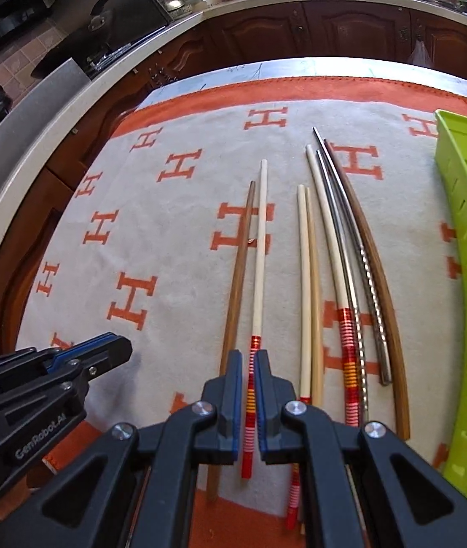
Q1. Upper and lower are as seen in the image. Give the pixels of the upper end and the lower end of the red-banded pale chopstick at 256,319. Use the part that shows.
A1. 264,159 and 245,478

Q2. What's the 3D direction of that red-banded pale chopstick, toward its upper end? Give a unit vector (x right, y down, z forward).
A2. x=0.09, y=-0.92, z=0.39

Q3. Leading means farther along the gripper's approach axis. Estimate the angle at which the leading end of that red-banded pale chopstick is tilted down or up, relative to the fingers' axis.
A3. 56° up

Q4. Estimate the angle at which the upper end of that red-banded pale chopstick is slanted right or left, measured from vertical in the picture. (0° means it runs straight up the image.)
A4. 3° right

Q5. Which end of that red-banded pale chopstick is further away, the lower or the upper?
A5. the upper end

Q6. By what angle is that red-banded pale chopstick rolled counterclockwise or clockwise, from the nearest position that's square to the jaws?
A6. 5° clockwise

